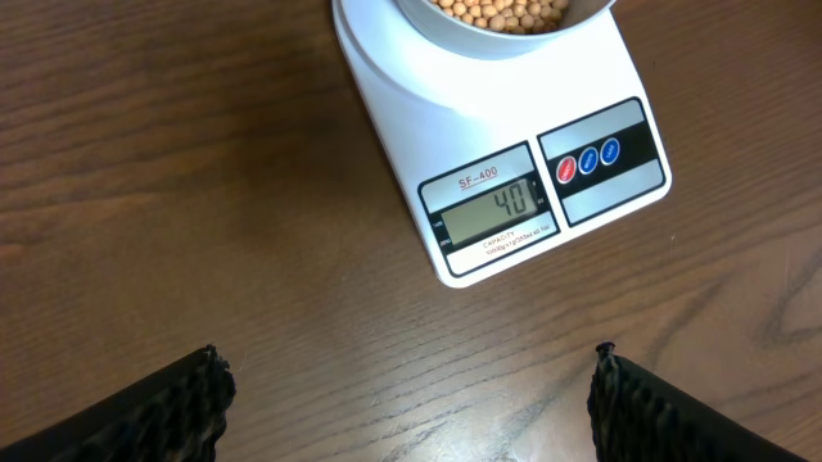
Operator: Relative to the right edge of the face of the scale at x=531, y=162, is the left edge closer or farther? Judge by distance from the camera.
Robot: Closer.
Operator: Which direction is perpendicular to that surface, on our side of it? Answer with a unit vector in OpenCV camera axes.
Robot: (0.15, 0.03, -0.99)
